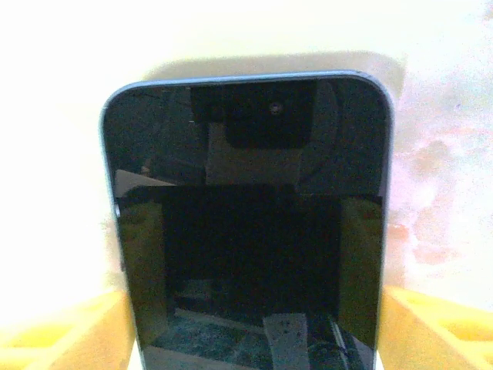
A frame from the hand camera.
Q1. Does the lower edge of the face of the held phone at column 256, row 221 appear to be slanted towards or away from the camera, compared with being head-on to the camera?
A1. away

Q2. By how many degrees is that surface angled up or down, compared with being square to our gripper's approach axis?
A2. 10° up

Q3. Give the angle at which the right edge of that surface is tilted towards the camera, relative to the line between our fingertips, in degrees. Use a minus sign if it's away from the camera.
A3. 0

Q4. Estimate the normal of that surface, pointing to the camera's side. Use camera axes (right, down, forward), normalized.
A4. [-0.02, 0.26, -0.97]

